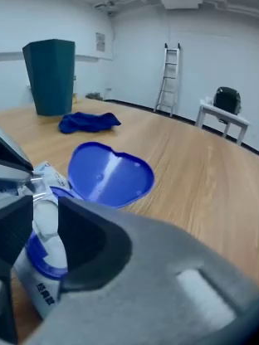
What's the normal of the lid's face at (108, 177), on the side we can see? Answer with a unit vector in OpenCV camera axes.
x=0.02, y=-0.49, z=-0.87

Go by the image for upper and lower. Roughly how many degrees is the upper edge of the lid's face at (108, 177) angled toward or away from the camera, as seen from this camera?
Away from the camera by 27°

